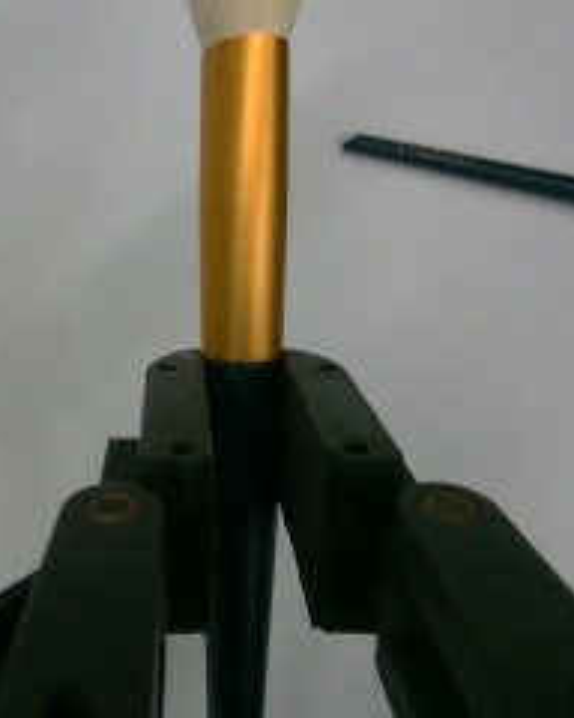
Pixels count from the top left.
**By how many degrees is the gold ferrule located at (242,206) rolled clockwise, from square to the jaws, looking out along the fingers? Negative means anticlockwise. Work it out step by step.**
Ends: upper (241,35); lower (243,360)
Axis, lower to upper (right, down, forward): (0.01, -0.99, -0.17)
Fingers: (-0.14, -0.30, 0.94)
Result: -1

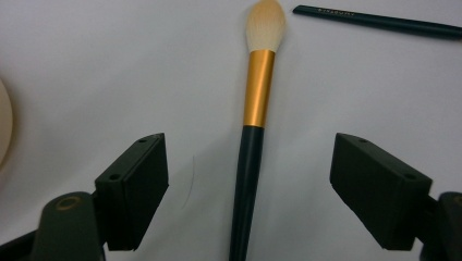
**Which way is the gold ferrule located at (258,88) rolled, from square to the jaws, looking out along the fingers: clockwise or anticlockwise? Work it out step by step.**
Ends: upper (263,49); lower (253,125)
Axis, lower to upper (right, down, forward): (0.13, -0.99, 0.10)
Fingers: (0.00, -0.30, 0.95)
Result: clockwise

